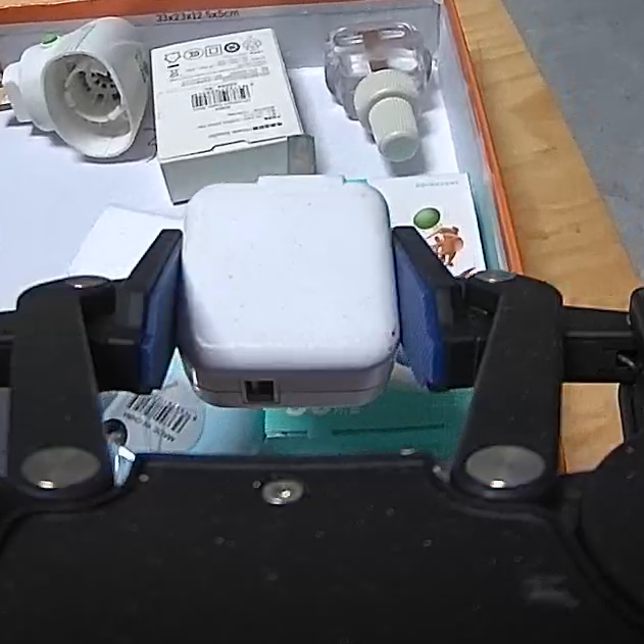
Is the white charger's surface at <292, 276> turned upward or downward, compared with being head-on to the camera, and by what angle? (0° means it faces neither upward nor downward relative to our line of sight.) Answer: Up by 32 deg.
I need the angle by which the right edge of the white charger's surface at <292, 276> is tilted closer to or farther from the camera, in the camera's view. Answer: Closer by 2 deg.
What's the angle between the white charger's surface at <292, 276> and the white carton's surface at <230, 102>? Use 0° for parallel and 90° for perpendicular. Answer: 4 deg.
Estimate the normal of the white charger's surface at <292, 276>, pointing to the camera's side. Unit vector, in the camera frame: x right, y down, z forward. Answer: x=0.00, y=-0.48, z=-0.88
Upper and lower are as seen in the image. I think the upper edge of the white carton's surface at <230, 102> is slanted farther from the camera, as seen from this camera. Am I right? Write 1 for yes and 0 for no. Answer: 1
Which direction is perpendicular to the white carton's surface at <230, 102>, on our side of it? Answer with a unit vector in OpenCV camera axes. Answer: x=-0.06, y=-0.52, z=-0.85
